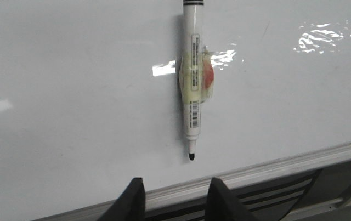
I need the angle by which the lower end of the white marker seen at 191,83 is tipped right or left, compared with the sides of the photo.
0°
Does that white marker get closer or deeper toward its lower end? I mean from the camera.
deeper
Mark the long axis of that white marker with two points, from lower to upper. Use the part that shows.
191,159 and 192,0
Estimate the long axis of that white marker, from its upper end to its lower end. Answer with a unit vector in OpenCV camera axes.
x=0.02, y=0.95, z=0.32
